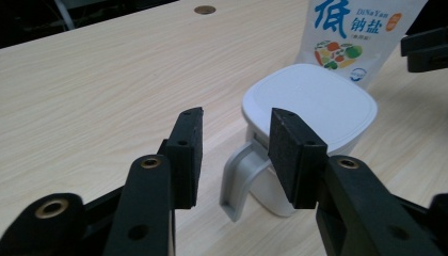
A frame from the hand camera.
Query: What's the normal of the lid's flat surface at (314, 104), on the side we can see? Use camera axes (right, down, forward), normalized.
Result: [0.01, -0.64, -0.76]
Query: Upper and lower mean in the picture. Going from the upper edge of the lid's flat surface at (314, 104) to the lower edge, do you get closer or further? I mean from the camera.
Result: closer
